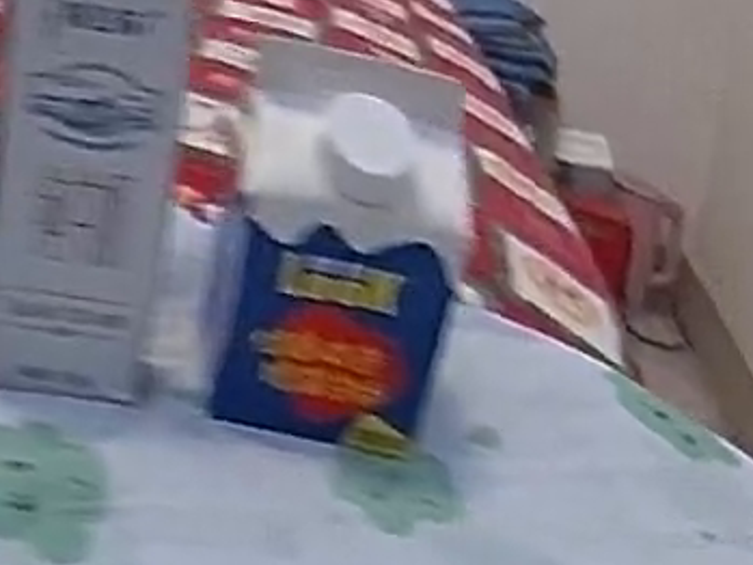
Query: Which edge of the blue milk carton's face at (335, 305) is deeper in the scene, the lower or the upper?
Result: lower
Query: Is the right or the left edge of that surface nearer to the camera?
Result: left
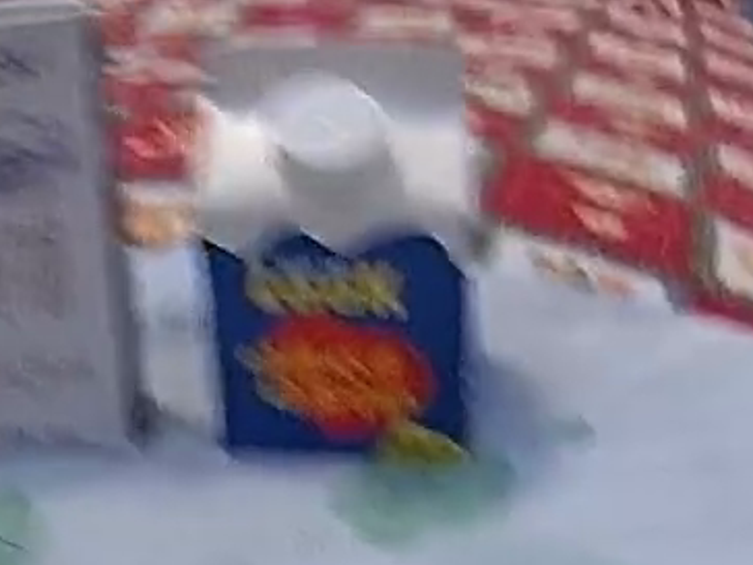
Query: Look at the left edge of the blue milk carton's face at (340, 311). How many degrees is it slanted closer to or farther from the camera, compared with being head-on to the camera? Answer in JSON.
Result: {"direction": "farther", "degrees": 5}
